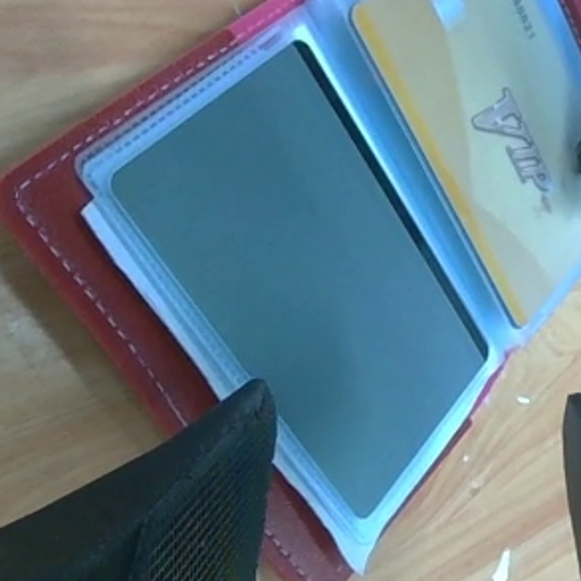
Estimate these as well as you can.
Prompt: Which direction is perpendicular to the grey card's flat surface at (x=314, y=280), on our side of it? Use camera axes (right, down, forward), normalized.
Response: (0.55, -0.05, -0.84)

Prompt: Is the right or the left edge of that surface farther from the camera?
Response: right

